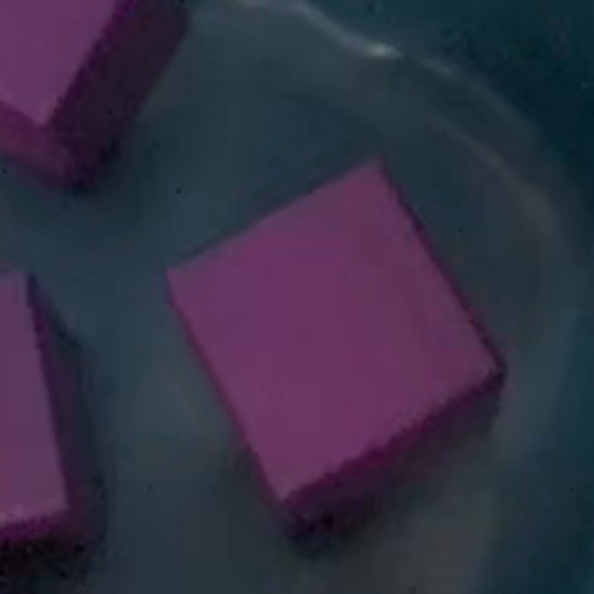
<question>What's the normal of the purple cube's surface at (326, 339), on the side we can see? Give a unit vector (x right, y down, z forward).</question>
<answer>x=-0.01, y=-0.25, z=-0.97</answer>
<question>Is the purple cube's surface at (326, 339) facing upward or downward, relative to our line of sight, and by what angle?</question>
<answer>13° upward.</answer>
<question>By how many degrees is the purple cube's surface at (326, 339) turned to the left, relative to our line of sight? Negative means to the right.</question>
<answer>0</answer>
